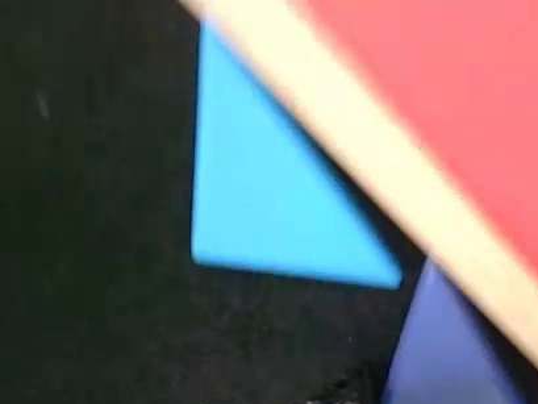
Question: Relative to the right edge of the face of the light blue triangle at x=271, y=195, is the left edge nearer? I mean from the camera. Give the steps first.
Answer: Normal (right, down, forward): x=-0.25, y=0.23, z=-0.94
Result: No.

